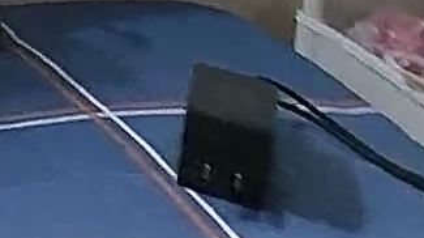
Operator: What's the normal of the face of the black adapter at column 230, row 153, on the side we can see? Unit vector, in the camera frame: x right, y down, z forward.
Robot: x=-0.03, y=0.36, z=-0.93
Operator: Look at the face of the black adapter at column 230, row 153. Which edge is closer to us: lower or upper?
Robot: upper
